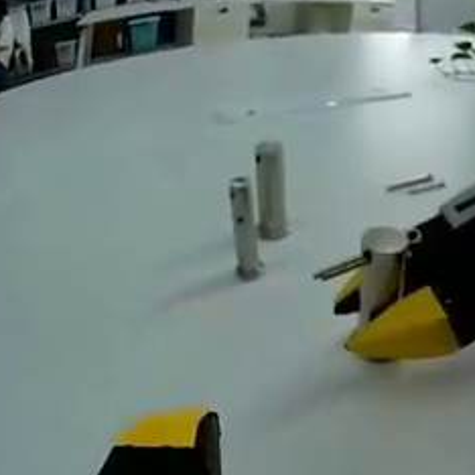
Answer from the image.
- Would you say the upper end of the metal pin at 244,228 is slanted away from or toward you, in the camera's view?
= toward
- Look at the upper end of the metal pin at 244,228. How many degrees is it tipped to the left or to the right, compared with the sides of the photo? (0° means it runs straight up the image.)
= left by 7°
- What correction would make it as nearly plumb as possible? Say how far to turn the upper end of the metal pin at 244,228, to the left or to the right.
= 0°
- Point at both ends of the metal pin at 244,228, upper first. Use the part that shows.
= 238,177 and 251,279
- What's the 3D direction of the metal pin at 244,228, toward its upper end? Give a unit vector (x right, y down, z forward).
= [-0.12, -0.82, -0.56]
